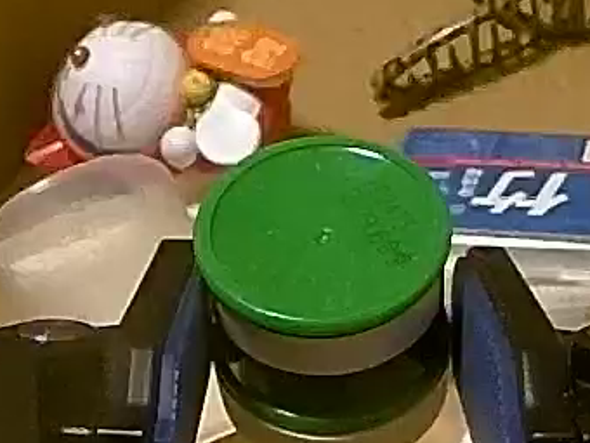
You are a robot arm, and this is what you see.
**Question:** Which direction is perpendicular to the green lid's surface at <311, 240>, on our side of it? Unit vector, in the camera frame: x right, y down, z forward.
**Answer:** x=-0.08, y=-0.67, z=-0.74

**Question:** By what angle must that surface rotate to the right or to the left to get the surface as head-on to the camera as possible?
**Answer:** Turn it right by 5 deg.

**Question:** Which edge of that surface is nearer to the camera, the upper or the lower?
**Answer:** Lower.

